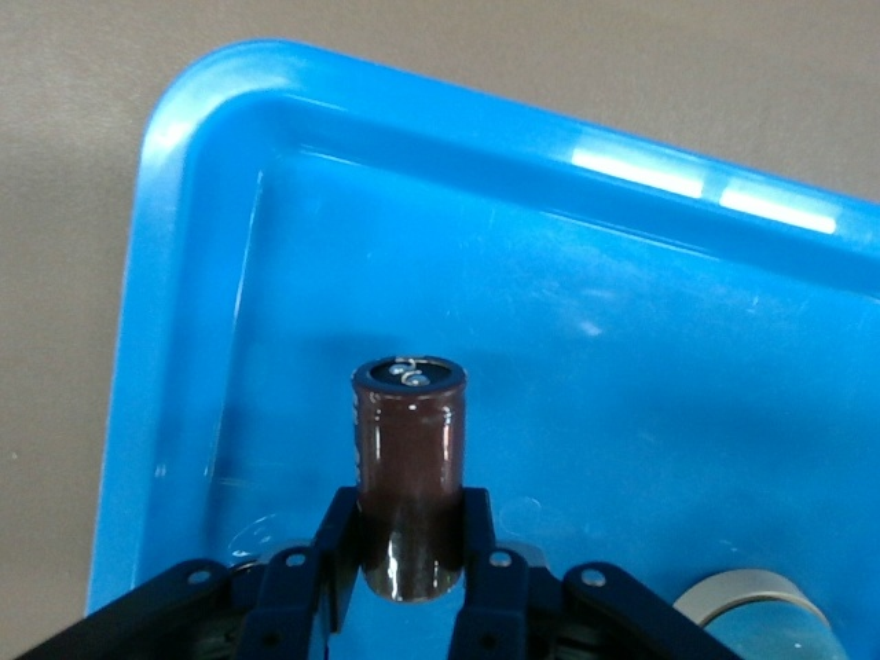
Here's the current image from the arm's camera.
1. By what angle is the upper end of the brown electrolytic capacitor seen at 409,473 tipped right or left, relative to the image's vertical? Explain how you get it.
Ends: upper 406,357; lower 412,601
Result: Left by 1°
